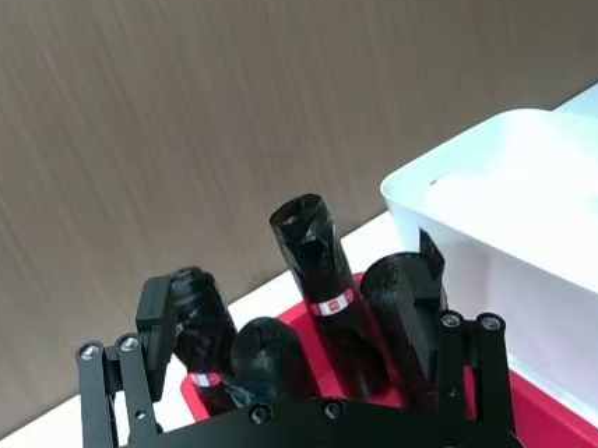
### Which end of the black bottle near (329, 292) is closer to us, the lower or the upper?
the upper end

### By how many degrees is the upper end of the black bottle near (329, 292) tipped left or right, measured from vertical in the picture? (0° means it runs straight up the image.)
left by 21 degrees

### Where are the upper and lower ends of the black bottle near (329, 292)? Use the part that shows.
(293, 199) and (369, 397)

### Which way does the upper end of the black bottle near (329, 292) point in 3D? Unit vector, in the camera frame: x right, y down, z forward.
(-0.34, -0.87, -0.37)

